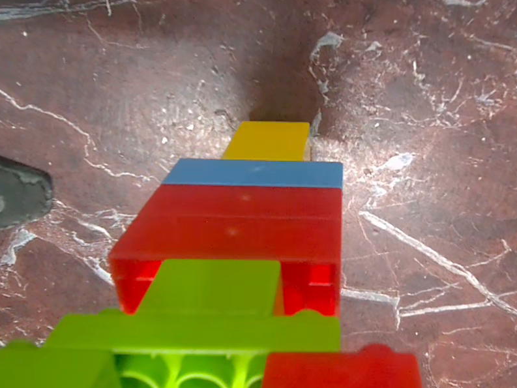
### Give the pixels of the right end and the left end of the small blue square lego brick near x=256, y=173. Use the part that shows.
x=343, y=175 and x=164, y=172

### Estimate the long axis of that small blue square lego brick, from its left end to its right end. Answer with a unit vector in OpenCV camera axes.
x=0.99, y=0.02, z=-0.14

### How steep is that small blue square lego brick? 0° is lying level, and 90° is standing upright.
3 degrees

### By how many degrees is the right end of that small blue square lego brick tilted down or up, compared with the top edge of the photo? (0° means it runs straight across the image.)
1 degree down

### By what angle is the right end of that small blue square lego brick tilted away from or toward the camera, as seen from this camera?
9 degrees toward

